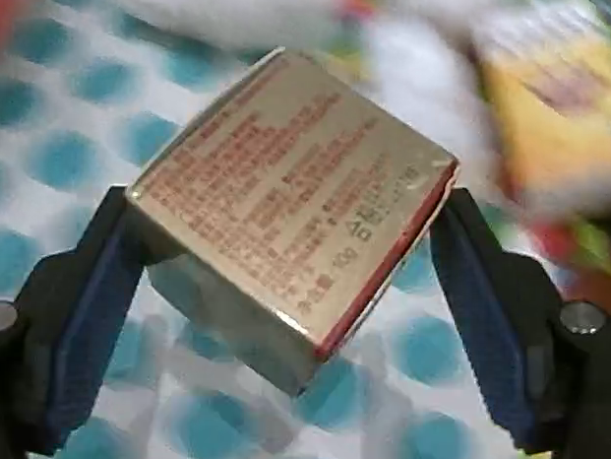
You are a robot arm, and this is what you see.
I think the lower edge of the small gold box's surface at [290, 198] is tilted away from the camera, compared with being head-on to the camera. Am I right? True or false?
False.

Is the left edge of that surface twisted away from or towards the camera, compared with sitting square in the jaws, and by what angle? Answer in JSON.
{"direction": "towards", "degrees": 3}

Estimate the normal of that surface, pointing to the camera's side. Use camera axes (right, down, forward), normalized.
[0.08, -0.39, -0.92]

